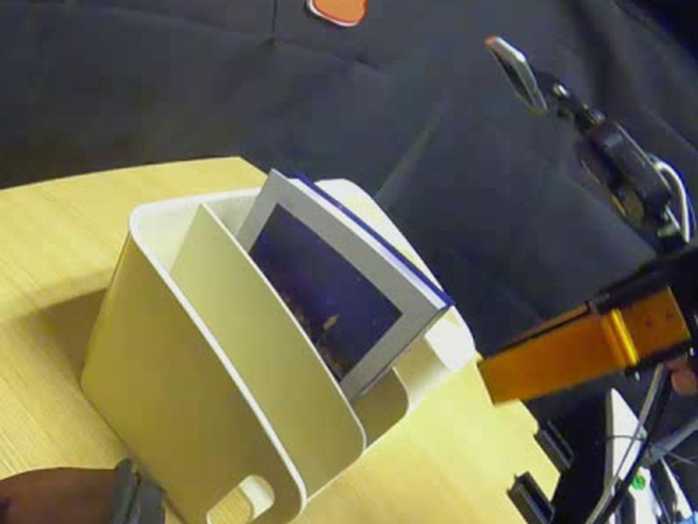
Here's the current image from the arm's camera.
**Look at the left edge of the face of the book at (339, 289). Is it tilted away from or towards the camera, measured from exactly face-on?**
away

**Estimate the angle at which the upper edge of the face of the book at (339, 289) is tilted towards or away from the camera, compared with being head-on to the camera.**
8° towards

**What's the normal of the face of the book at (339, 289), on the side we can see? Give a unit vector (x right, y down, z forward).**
x=-0.52, y=0.08, z=-0.85

